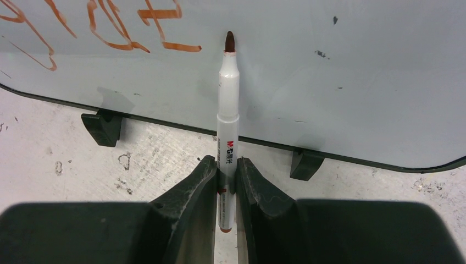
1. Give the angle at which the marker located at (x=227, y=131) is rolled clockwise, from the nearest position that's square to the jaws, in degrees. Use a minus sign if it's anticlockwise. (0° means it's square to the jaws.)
1
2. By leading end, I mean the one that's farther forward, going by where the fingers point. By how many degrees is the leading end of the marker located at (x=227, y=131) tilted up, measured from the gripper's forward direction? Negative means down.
75
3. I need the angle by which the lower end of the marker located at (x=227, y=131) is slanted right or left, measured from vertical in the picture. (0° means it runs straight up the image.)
Left by 1°
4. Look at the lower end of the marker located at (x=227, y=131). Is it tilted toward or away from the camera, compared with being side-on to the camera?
Away
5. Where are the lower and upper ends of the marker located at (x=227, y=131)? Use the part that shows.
(x=225, y=232) and (x=230, y=31)
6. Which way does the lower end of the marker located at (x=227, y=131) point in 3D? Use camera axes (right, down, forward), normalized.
x=-0.03, y=0.82, z=0.58
